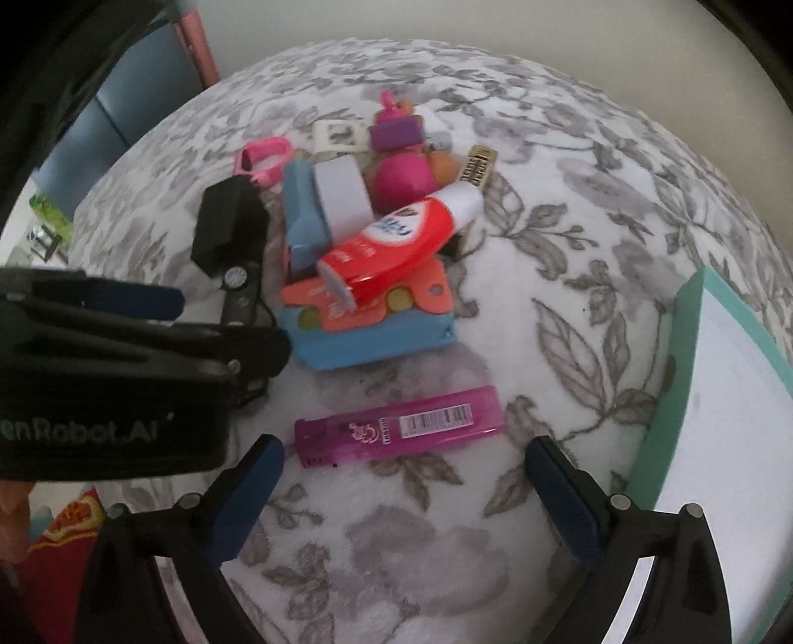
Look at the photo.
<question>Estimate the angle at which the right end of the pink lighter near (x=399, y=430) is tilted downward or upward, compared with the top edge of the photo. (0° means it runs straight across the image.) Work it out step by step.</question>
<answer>Ends: right (x=501, y=406); left (x=296, y=448)
Result: 12 degrees up.</answer>
